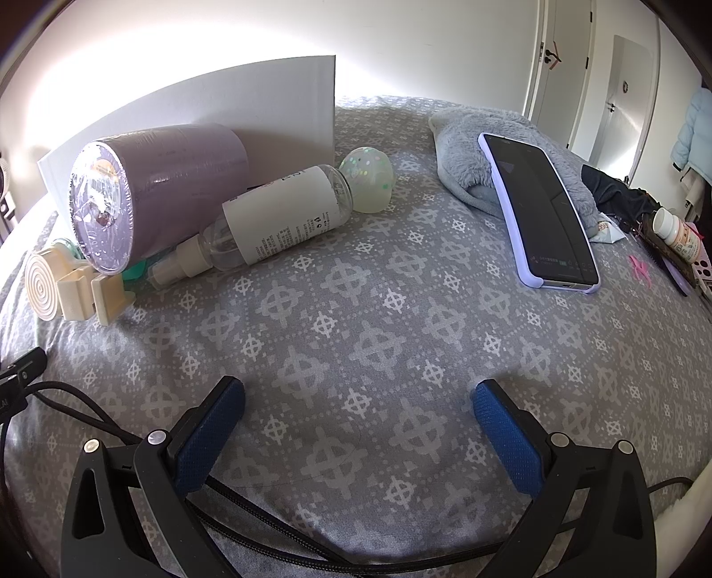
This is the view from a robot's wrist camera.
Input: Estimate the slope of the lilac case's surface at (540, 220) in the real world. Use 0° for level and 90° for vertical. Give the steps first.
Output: Normal (right, down, forward): x=-0.04, y=-0.42, z=-0.91
Up: x=0.01, y=-0.68, z=-0.73
Result: 18 degrees
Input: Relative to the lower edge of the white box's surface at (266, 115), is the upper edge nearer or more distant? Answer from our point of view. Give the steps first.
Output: Normal (right, down, forward): x=0.37, y=0.71, z=-0.60
Result: nearer
